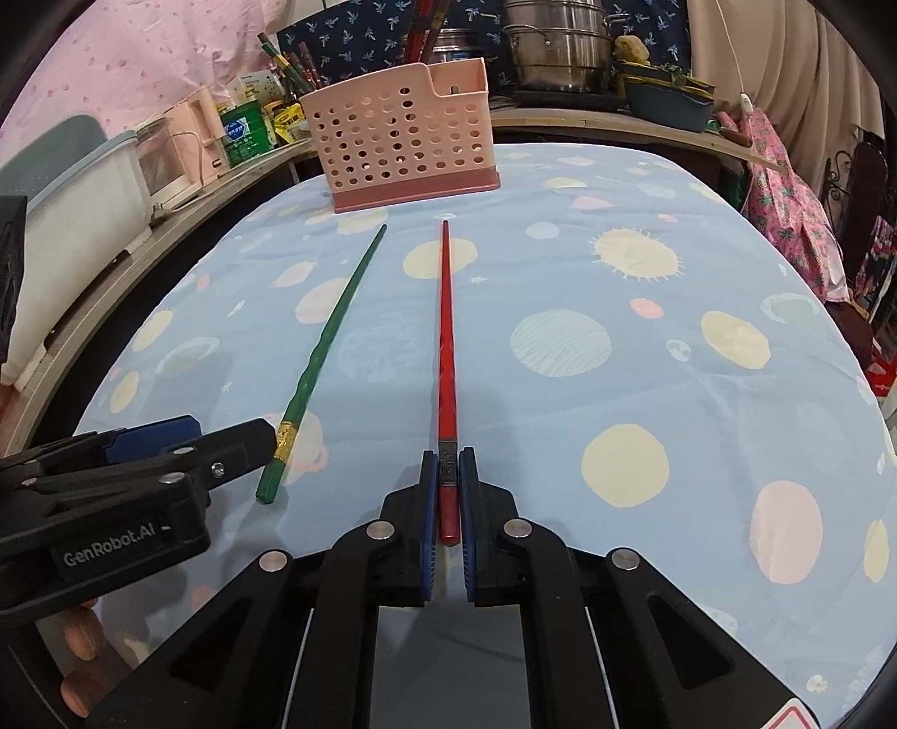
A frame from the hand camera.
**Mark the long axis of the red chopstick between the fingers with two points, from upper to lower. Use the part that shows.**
column 445, row 221 and column 449, row 545

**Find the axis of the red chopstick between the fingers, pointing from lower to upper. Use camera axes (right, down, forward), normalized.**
[-0.01, -0.72, 0.70]

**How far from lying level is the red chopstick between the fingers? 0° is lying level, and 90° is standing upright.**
1 degree.

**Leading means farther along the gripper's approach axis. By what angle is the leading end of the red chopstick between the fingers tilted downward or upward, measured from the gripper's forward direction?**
33 degrees upward.

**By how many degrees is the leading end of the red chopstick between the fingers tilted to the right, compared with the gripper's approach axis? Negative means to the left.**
-1

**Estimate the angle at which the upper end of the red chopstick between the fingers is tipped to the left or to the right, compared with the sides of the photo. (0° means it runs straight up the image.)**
1 degree to the left.

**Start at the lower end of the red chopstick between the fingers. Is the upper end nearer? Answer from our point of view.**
No.

